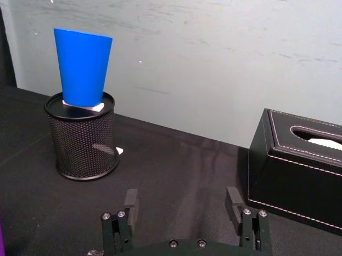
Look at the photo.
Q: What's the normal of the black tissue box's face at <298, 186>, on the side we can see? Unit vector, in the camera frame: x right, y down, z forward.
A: (-0.32, 0.44, -0.84)
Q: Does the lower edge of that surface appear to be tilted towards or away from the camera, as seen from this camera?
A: away
